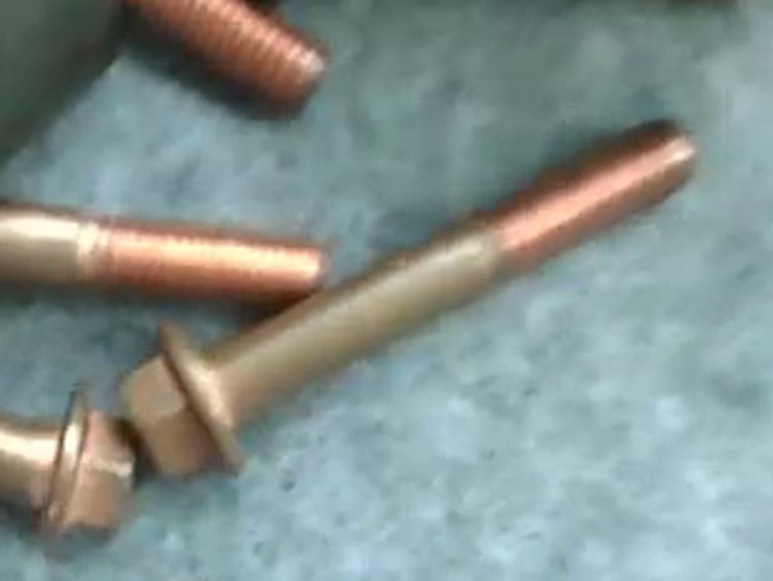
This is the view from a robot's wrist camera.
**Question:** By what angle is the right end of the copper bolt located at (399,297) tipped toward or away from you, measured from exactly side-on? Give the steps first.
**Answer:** Ends: right (691,142); left (137,436)
Axis, left to right (right, down, forward): (0.86, -0.44, 0.28)
Result: away from me by 18 degrees

